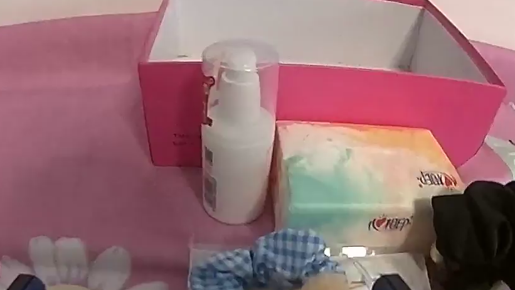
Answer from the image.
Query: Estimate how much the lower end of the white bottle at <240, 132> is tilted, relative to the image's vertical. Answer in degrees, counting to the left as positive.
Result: 3
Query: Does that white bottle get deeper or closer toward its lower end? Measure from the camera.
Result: Deeper
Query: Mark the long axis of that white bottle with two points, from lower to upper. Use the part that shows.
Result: <235, 224> and <243, 41>
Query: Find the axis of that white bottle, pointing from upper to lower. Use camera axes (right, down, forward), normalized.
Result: x=-0.06, y=0.88, z=0.46
